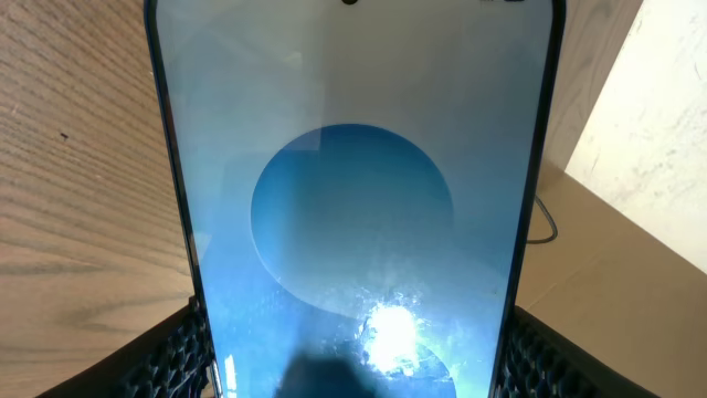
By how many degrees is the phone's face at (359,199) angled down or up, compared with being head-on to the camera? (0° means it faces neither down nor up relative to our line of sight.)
down by 19 deg
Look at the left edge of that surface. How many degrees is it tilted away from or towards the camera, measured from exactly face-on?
away from the camera by 2 deg
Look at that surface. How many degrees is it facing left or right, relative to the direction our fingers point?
left by 3 deg
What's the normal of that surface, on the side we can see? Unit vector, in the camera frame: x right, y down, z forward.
[-0.05, 0.33, -0.94]
